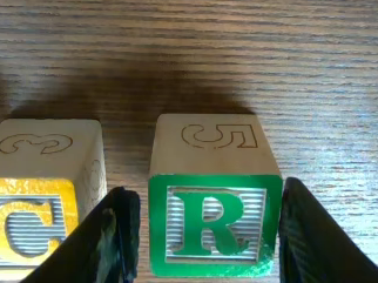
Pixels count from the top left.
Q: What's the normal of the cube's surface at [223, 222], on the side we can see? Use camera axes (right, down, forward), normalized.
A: [-0.02, 0.42, -0.91]
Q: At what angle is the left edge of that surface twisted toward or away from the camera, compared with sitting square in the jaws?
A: 0°
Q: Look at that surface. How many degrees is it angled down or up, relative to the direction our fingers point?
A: 12° up
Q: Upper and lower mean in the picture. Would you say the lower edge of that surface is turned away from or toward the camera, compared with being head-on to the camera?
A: away
